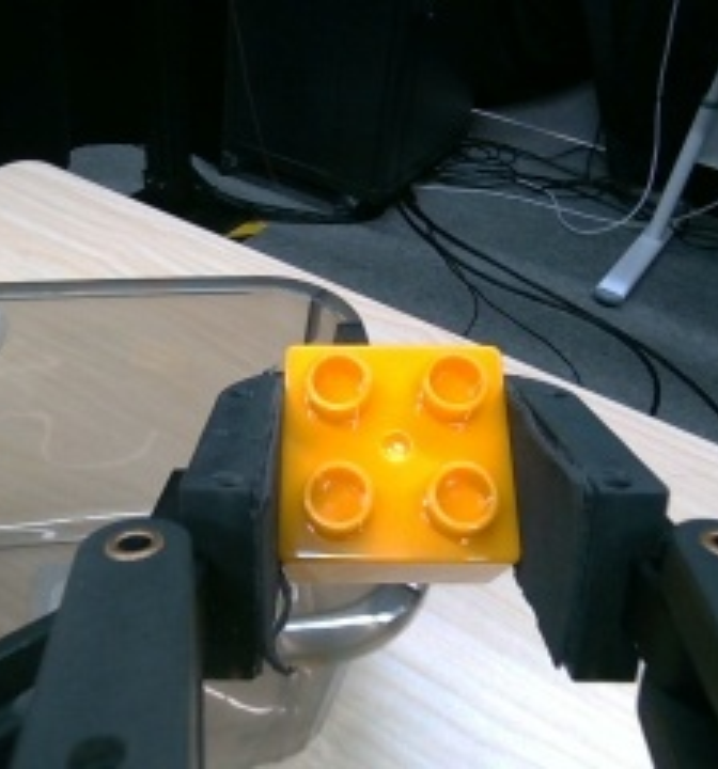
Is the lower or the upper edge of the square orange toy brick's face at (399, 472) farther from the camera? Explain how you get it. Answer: Normal (right, down, forward): [0.05, -0.45, -0.89]
Result: the upper edge
